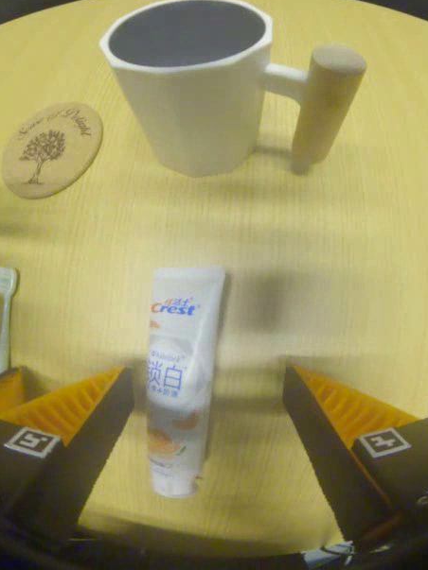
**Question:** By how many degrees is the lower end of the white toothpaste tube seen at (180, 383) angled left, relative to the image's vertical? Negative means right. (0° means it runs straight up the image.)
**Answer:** 4

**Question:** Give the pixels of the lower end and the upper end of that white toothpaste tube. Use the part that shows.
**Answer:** (174, 497) and (189, 264)

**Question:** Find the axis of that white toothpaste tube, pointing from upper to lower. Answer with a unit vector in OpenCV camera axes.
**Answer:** [-0.06, 0.99, -0.12]

